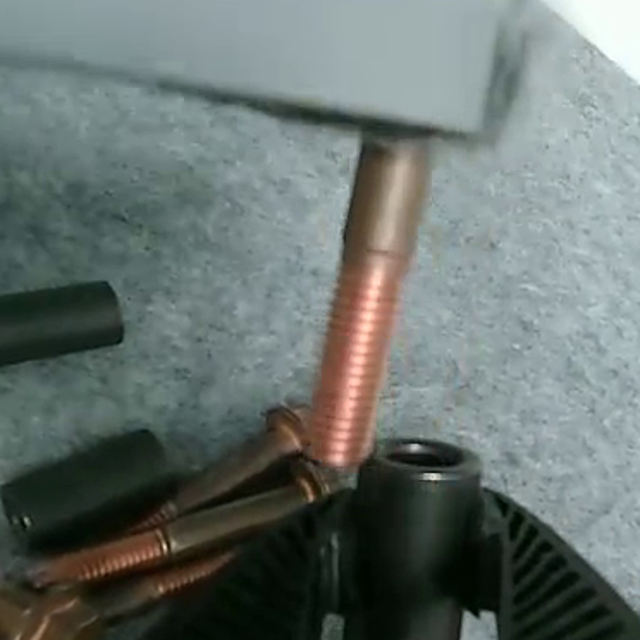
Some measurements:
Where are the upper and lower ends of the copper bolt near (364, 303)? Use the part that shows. (398, 135) and (330, 467)
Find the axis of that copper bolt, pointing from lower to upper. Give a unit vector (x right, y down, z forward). x=0.19, y=-0.97, z=-0.16
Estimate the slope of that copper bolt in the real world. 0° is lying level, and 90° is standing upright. 51°
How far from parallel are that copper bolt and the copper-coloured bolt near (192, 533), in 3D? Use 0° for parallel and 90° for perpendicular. 76°
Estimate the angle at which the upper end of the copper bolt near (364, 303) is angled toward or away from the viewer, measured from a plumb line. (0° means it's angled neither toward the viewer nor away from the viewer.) 37° away
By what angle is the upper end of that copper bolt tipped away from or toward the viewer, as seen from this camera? 8° toward
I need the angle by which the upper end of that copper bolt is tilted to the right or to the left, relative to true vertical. 17° left
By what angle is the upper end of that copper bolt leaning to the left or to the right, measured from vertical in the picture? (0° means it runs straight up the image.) 12° right
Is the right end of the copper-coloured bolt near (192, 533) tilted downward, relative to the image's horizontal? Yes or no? no
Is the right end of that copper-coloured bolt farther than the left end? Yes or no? yes
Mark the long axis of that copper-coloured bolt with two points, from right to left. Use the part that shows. (333, 486) and (30, 587)
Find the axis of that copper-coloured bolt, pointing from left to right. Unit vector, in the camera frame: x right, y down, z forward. x=0.86, y=-0.16, z=0.49
